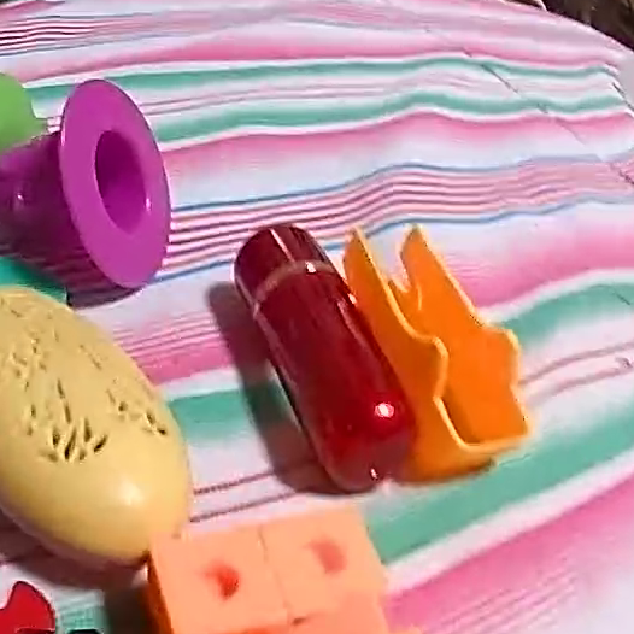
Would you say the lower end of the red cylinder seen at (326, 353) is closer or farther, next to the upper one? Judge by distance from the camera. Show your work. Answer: Ends: lower (380, 482); upper (262, 228)
Axis, upper to lower (right, down, forward): x=0.37, y=0.72, z=-0.59
Result: Closer.
